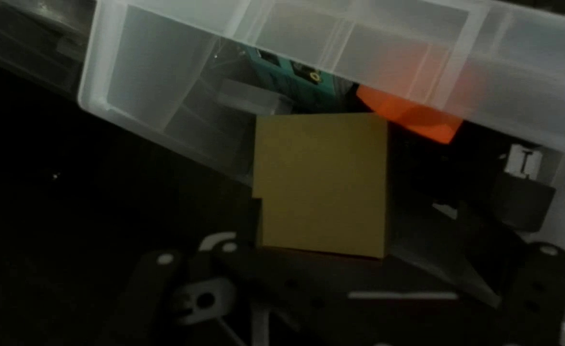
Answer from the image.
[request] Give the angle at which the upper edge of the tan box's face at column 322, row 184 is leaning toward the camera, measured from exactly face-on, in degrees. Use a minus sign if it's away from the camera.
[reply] -5
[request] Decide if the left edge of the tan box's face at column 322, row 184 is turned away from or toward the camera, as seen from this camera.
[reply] away from the camera
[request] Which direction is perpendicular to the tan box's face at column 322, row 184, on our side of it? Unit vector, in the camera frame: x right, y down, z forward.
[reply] [-0.34, -0.12, -0.93]
